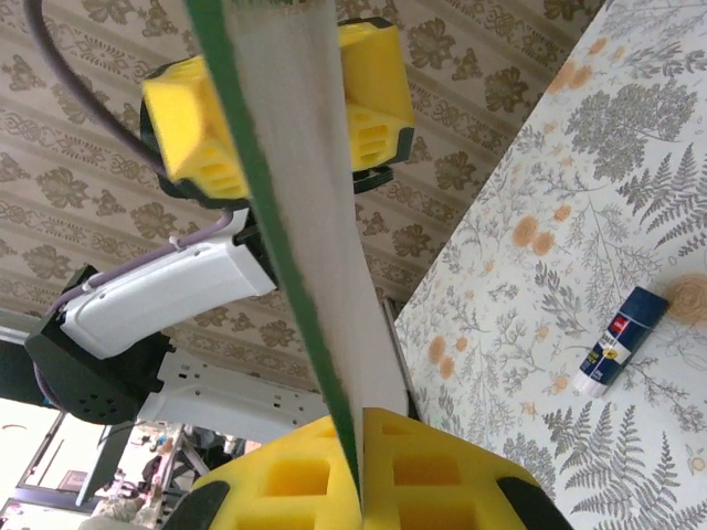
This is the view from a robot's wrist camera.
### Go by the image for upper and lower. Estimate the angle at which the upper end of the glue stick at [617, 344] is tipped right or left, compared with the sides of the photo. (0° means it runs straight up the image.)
Right by 35 degrees.

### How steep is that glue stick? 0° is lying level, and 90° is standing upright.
0 degrees.

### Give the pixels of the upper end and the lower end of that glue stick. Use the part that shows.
[653, 293] and [582, 392]

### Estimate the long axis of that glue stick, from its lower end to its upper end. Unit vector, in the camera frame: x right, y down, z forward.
x=0.43, y=-0.87, z=-0.26

